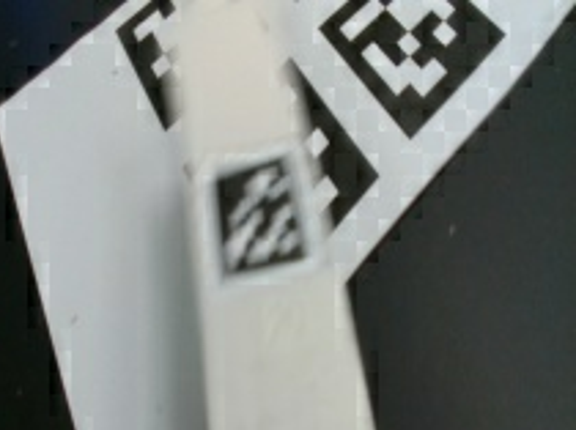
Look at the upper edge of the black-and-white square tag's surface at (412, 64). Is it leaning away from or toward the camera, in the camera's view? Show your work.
Normal (right, down, forward): [-0.09, -0.67, -0.74]
Result: Away from the camera.
